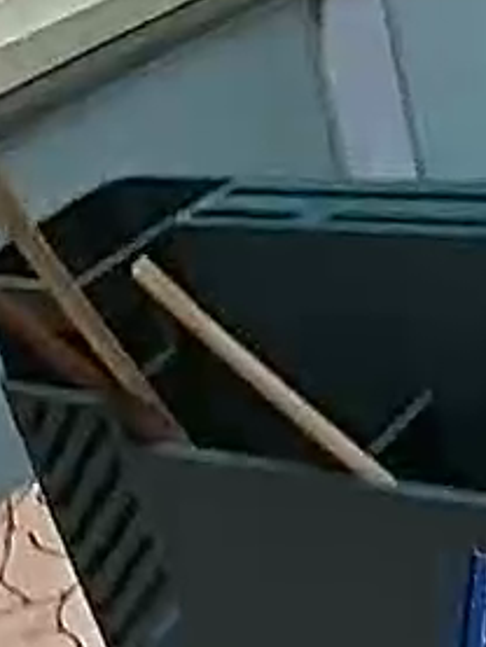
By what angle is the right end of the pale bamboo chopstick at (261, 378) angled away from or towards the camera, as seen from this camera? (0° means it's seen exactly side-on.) Away by 9°.
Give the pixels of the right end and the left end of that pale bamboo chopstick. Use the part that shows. (391, 492) and (134, 262)
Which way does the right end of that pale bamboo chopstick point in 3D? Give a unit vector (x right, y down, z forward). [0.74, 0.67, 0.12]
